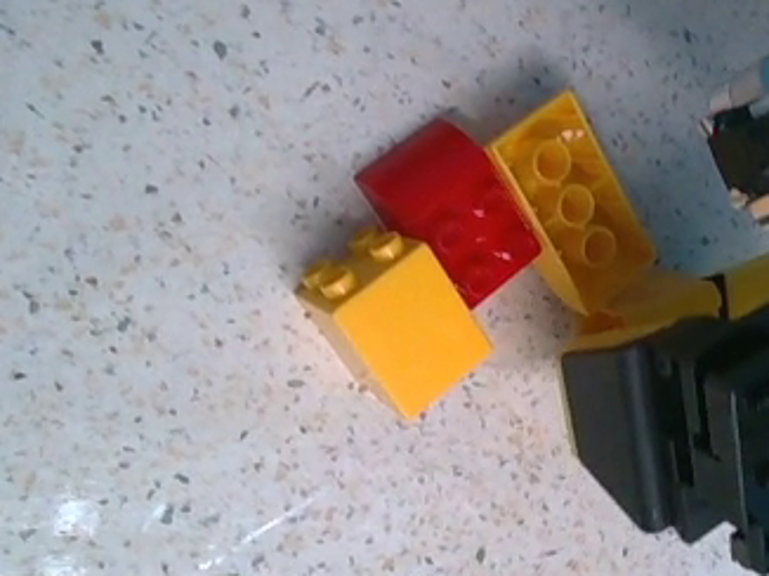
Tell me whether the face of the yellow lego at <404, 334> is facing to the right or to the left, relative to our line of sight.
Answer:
to the right
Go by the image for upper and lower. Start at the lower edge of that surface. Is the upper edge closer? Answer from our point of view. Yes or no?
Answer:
yes
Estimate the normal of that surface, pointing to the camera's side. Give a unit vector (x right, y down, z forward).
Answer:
[0.36, 0.15, -0.92]
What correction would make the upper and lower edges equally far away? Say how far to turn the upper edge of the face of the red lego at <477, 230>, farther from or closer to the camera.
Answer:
turn it farther from the camera by 4 deg
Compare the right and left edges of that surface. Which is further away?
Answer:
the right edge
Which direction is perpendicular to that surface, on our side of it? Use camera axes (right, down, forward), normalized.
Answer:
[0.36, 0.12, -0.92]
